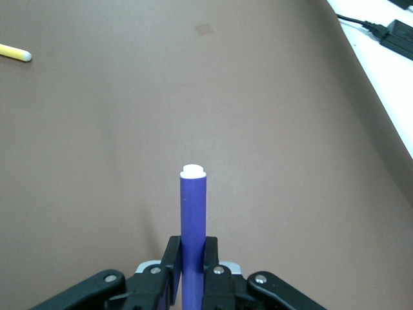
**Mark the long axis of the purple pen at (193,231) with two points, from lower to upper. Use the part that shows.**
(191,309) and (194,164)

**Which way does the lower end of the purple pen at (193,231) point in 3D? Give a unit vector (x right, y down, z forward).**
x=-0.03, y=0.98, z=0.18

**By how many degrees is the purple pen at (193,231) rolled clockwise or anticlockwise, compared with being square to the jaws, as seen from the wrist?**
3 degrees clockwise

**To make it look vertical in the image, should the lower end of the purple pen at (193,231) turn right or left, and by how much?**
turn it 1 degree right

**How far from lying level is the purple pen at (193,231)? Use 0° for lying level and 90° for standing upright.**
26 degrees

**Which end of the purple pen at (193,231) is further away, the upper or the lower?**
the lower end

